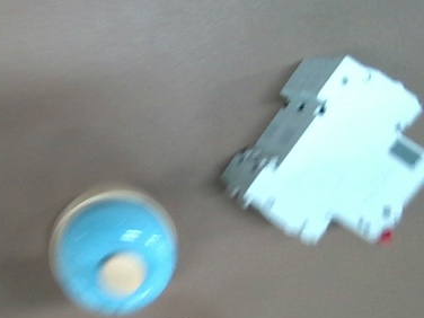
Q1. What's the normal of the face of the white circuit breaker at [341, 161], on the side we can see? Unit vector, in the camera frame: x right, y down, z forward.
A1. x=0.29, y=0.20, z=-0.93

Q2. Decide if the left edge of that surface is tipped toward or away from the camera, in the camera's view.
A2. toward

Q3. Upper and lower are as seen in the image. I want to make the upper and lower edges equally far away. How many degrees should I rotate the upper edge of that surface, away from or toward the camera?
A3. turn it away from the camera by 14 degrees

